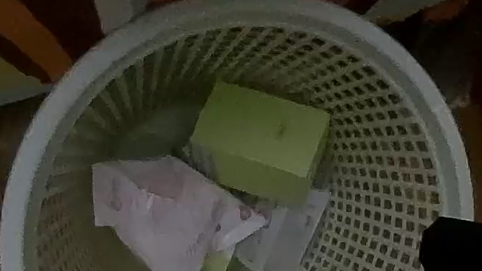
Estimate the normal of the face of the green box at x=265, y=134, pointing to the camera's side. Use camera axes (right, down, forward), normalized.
[-0.07, -0.50, -0.87]
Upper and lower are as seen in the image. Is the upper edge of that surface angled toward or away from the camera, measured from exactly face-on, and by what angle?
away by 30 degrees
